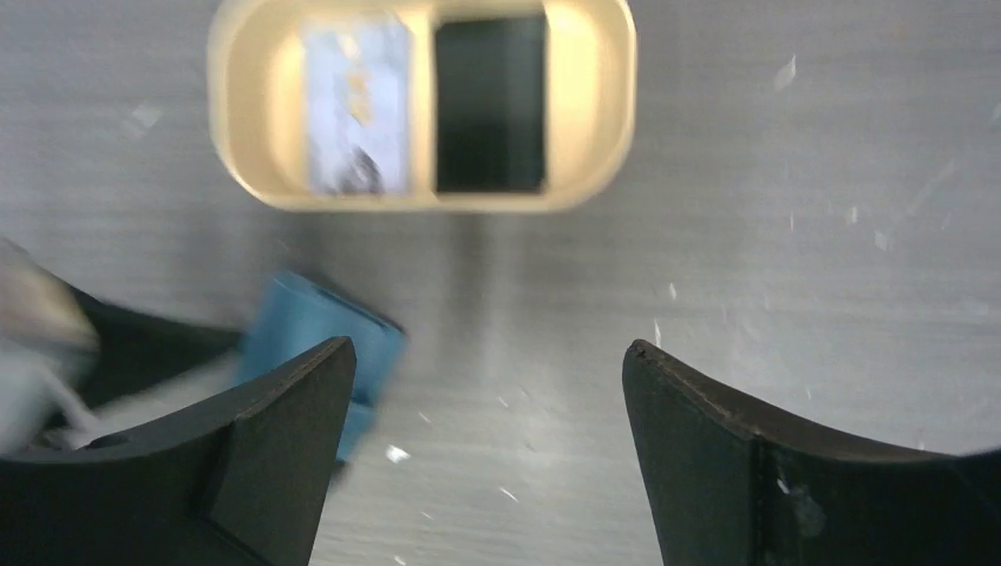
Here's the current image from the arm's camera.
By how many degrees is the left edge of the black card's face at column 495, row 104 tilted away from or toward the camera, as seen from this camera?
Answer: Away from the camera by 9 degrees.
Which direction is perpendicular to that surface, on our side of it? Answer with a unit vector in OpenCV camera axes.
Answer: (-0.15, 0.06, -0.99)
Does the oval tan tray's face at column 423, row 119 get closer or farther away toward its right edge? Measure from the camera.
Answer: Closer.
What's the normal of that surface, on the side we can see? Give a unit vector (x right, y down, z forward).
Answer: (-0.17, 0.08, -0.98)
